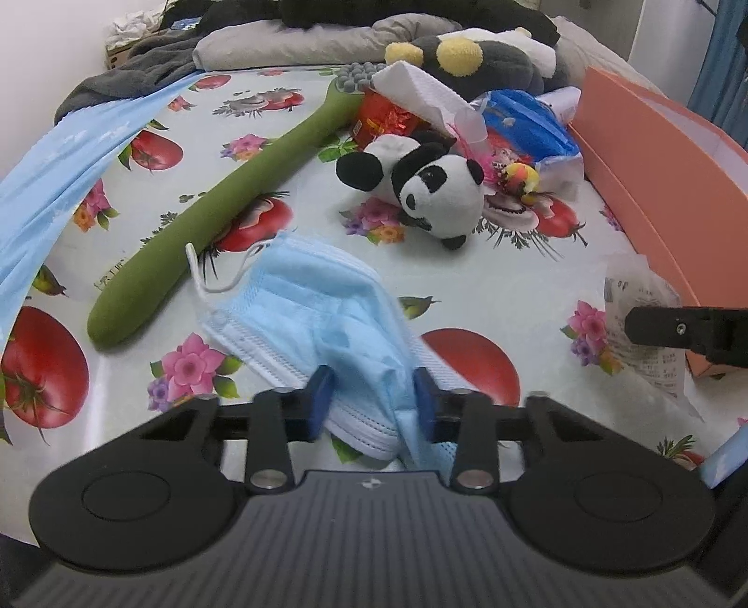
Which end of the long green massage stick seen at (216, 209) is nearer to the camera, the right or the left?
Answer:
left
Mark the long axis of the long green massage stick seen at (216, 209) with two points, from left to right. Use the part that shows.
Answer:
(91, 343) and (363, 97)
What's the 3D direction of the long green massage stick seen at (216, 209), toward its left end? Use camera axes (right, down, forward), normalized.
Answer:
x=-0.39, y=0.72, z=-0.58
